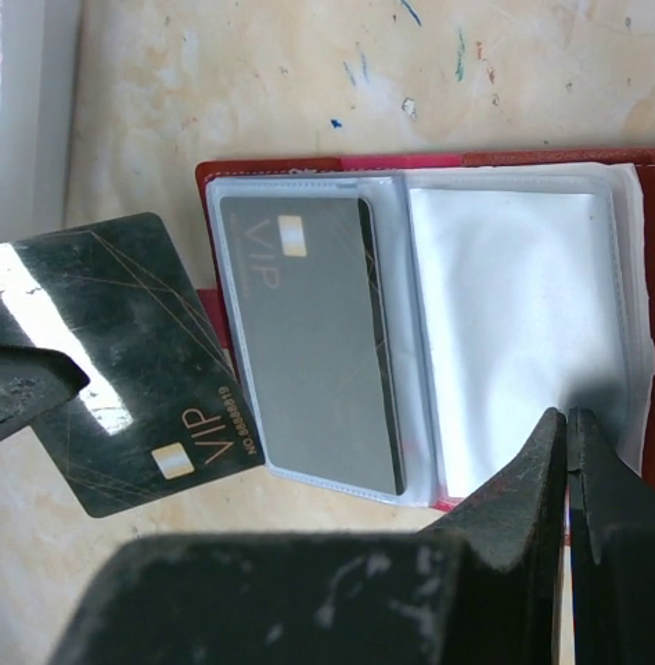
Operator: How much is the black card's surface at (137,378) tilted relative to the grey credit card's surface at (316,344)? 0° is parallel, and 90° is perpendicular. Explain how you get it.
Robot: Normal (right, down, forward): x=-0.04, y=0.21, z=-0.98
Other normal: x=-0.69, y=0.28, z=-0.67
Result: 43°
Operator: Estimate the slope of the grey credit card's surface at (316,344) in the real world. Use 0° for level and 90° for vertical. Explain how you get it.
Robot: Normal (right, down, forward): x=-0.69, y=0.28, z=-0.67
Up: x=-0.72, y=0.27, z=-0.64
Result: 2°
